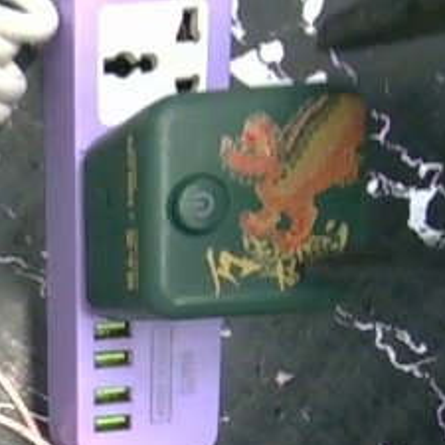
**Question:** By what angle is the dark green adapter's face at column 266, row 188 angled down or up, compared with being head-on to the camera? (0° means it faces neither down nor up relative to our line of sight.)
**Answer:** 7 degrees up

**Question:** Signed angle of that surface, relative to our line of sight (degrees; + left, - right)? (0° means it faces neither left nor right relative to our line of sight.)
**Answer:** -25

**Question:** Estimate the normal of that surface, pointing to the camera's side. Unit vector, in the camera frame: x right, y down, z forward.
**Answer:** (0.39, -0.08, -0.92)

